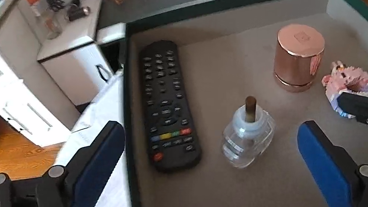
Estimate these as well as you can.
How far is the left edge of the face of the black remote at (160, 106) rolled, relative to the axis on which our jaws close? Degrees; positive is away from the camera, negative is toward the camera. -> 5
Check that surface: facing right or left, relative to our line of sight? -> Left.
